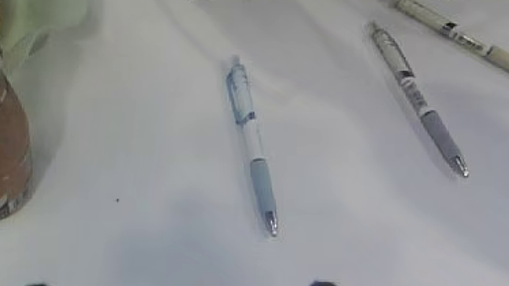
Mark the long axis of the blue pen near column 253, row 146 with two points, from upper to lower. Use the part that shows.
column 232, row 57 and column 274, row 236
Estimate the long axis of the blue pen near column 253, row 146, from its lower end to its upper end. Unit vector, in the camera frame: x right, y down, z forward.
[-0.20, -0.85, 0.49]
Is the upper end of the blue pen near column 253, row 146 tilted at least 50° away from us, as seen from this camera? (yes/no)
no
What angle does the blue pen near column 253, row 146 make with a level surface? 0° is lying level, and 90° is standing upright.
0°
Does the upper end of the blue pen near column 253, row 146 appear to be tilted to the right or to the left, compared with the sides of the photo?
left
